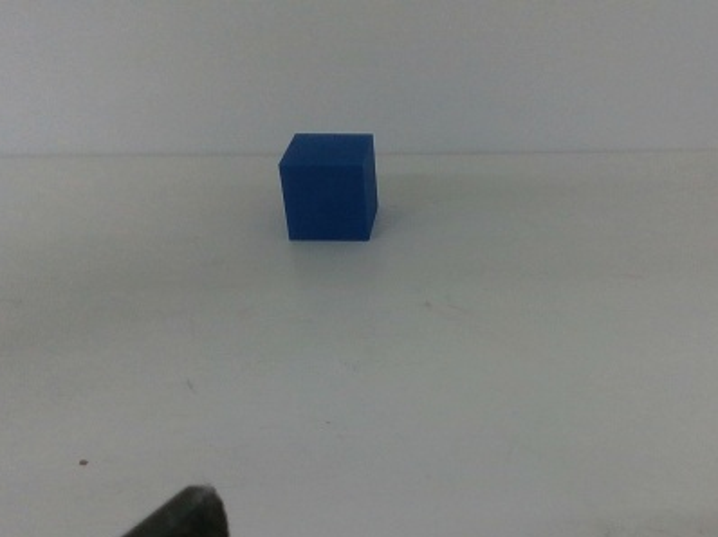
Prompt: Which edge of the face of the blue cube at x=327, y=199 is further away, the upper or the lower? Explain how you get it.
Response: Normal (right, down, forward): (-0.10, 0.58, -0.81)
Result: Lower.

